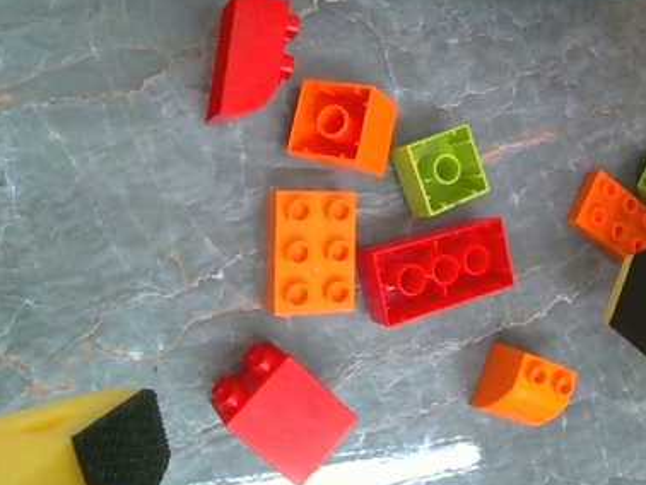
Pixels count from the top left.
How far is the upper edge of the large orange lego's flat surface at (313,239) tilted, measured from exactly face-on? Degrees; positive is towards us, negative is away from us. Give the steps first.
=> Normal (right, down, forward): (0.27, 0.02, -0.96)
Result: 1
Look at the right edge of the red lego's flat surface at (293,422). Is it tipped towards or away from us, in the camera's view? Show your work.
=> Normal (right, down, forward): (0.30, 0.05, -0.95)
Result: away from us
